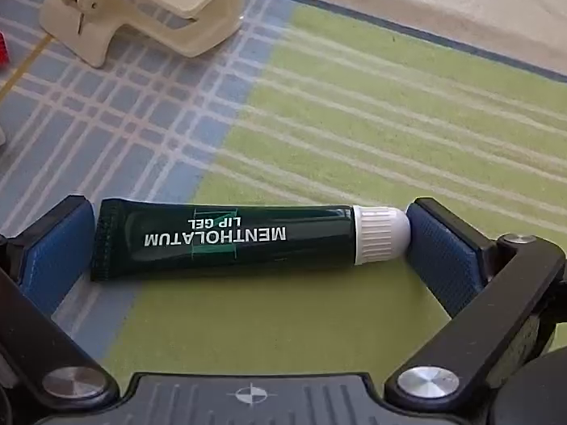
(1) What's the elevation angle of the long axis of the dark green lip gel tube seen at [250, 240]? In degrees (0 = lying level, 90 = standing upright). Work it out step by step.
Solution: Ends: left [89, 239]; right [410, 231]
Axis, right to left (right, down, forward): x=-1.00, y=0.03, z=-0.06
Up: x=0.04, y=-0.39, z=-0.92
Result: 0°
